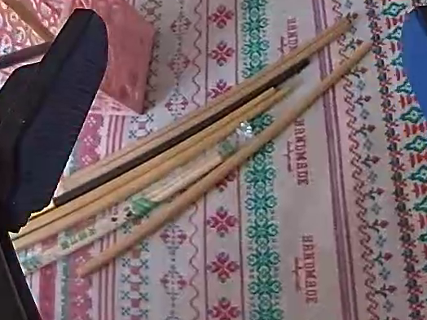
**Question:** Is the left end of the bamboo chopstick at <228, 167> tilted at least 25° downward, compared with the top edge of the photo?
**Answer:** yes

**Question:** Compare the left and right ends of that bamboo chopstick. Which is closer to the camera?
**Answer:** right

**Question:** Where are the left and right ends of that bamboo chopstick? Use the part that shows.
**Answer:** <77, 274> and <369, 42>

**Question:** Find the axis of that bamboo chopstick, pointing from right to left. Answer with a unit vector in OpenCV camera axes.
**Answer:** x=-0.75, y=0.64, z=0.16

